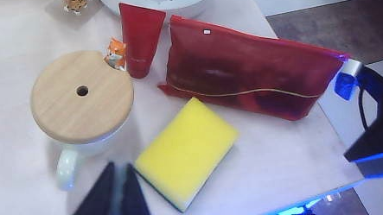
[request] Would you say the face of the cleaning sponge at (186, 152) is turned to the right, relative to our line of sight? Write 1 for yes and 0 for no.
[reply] 1
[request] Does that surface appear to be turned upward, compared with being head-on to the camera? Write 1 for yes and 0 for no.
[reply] 1
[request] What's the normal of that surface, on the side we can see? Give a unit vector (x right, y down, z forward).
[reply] [0.17, -0.42, -0.89]
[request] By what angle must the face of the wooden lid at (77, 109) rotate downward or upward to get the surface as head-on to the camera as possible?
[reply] turn it downward by 26°
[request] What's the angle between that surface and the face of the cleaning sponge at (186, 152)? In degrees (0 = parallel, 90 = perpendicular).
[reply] 1°
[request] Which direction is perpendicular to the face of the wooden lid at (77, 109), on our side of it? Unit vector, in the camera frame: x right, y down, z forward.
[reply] [0.15, -0.44, -0.89]
